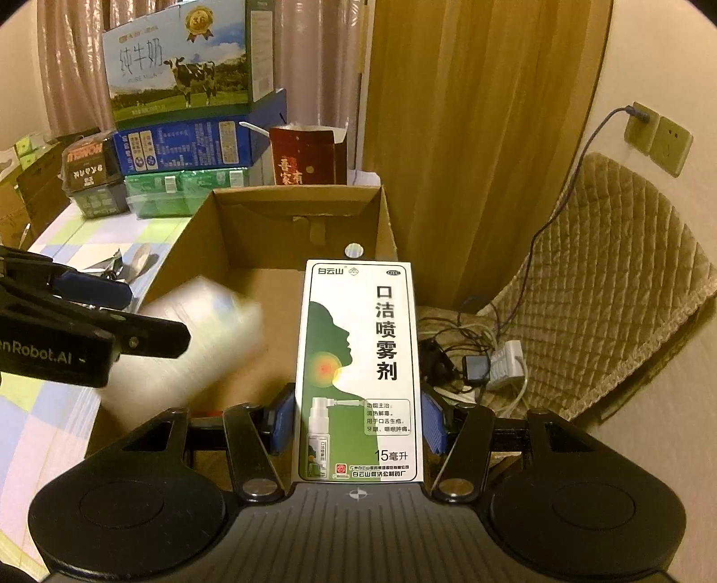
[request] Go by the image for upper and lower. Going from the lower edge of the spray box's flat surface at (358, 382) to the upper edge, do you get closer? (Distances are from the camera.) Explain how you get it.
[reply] Normal (right, down, forward): [0.05, -0.53, -0.85]
Result: Nope.
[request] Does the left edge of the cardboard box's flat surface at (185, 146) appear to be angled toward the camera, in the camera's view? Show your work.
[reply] Normal (right, down, forward): [-0.07, 0.70, -0.71]
Result: Nope.
